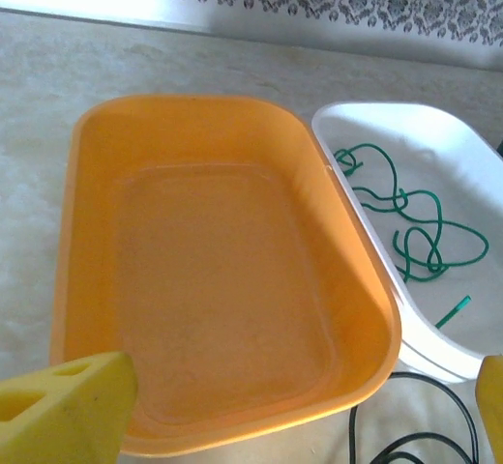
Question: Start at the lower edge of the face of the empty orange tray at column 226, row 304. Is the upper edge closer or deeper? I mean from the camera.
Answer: deeper

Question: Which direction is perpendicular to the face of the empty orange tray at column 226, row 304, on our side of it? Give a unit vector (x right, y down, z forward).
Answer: [0.10, -0.64, -0.76]

